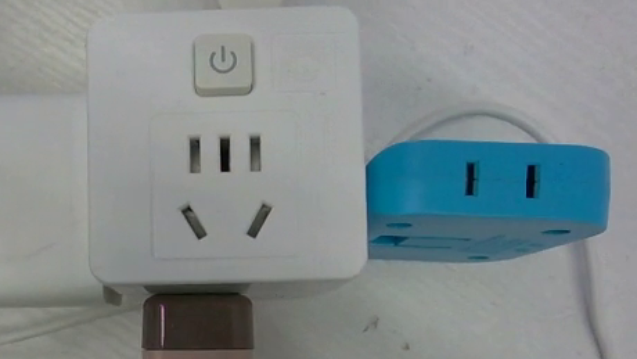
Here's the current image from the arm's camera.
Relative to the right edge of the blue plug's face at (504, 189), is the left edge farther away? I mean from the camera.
nope
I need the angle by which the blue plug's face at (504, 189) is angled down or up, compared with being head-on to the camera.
up by 8 deg
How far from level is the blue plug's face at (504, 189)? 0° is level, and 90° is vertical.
7 deg
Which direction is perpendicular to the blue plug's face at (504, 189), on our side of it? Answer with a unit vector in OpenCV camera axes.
x=0.20, y=-0.16, z=-0.97
